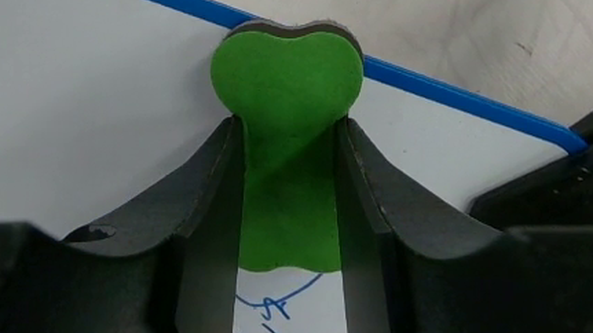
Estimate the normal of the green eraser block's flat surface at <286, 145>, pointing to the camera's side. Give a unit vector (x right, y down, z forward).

[-0.04, 0.49, -0.87]

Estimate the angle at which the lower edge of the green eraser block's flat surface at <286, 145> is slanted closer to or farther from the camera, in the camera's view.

farther by 27 degrees

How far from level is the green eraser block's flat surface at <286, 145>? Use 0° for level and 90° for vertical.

38 degrees

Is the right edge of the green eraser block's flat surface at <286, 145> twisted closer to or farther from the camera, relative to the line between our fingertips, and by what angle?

closer by 2 degrees

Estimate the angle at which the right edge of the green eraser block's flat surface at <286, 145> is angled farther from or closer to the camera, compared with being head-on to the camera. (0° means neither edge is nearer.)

closer by 4 degrees

